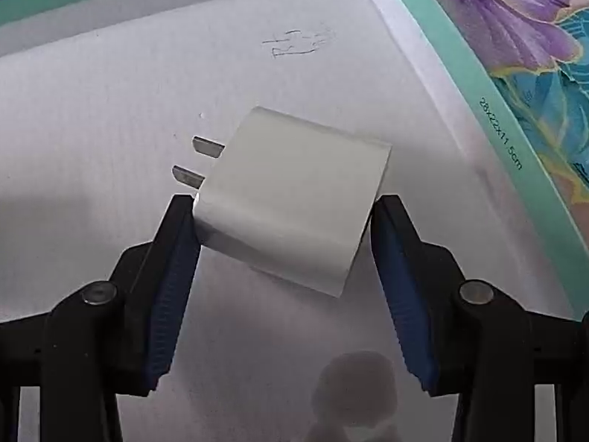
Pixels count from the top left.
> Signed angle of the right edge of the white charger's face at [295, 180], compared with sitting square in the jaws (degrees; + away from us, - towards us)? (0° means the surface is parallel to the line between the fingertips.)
0
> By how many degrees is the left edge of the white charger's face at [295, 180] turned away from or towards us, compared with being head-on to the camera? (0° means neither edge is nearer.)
2 degrees towards.
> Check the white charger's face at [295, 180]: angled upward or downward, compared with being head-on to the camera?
Up.
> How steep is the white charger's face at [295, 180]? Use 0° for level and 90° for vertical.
7 degrees.
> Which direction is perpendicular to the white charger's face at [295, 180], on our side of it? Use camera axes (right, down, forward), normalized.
(0.03, -0.44, -0.90)
